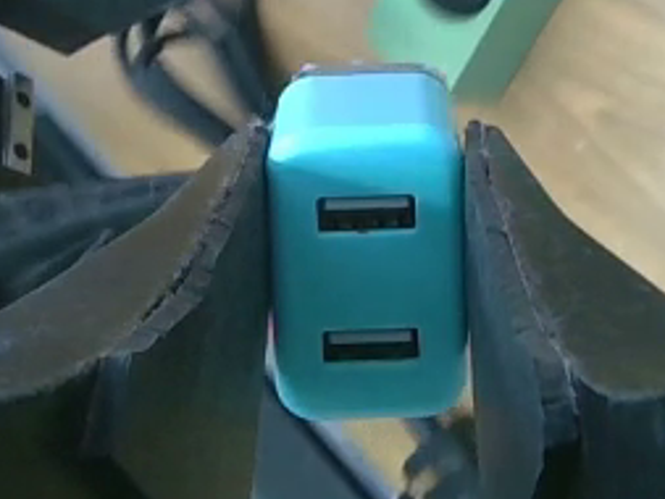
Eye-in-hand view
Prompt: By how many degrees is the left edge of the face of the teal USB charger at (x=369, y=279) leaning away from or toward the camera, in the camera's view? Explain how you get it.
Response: Normal (right, down, forward): x=-0.08, y=0.43, z=-0.90
Result: away from the camera by 3°

